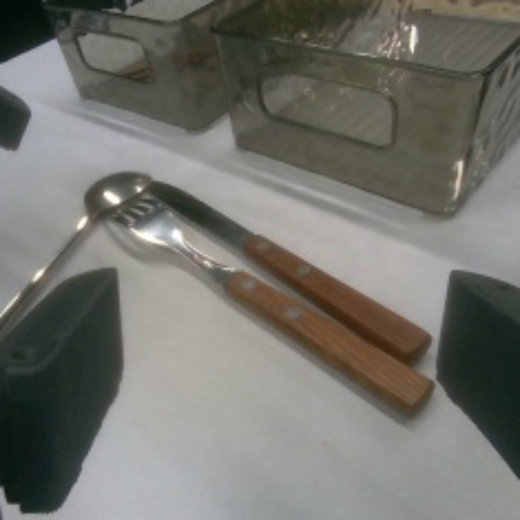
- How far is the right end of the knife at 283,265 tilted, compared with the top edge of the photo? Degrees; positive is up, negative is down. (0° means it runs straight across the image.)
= -32
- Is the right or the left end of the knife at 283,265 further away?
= The left end
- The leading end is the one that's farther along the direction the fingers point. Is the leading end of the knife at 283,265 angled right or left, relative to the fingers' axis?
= Left
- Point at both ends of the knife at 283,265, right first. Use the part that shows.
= 423,352 and 150,182
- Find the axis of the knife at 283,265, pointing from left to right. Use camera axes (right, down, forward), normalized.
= x=0.67, y=0.43, z=-0.60
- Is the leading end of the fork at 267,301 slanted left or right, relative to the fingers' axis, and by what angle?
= 43° left
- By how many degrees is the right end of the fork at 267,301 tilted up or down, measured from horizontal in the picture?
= 33° down
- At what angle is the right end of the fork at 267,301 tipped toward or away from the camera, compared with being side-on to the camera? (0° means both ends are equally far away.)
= 37° toward the camera
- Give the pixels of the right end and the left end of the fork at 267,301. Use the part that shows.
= 424,404 and 120,205
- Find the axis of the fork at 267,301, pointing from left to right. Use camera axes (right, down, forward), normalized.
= x=0.70, y=0.42, z=-0.58
